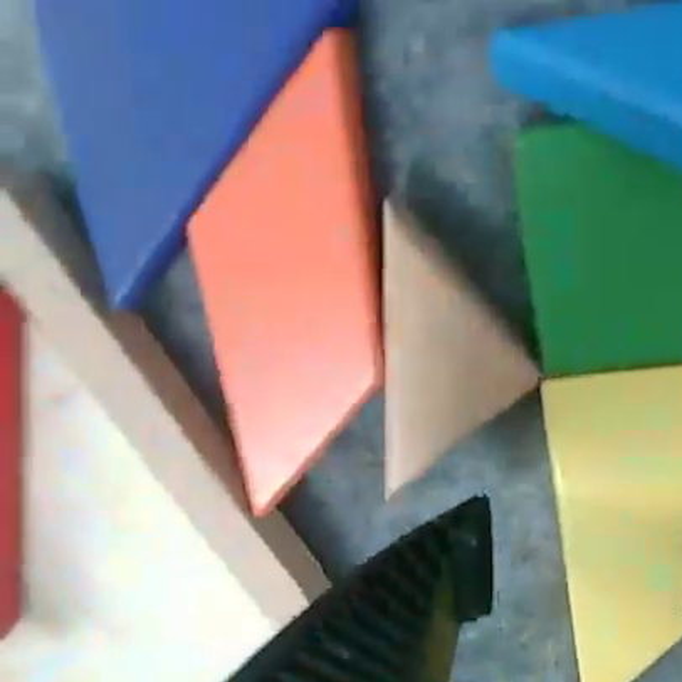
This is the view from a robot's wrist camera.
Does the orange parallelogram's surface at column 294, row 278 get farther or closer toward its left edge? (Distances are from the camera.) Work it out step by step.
Normal (right, down, forward): x=-0.32, y=0.32, z=-0.89
Result: farther
